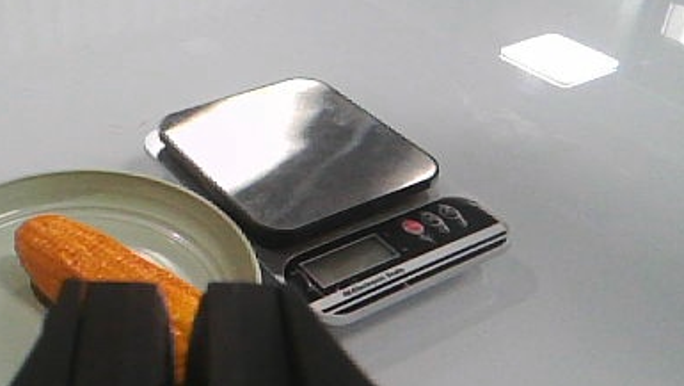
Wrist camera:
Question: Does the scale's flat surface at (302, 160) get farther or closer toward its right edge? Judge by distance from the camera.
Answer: Farther.

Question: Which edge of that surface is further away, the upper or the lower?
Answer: Upper.

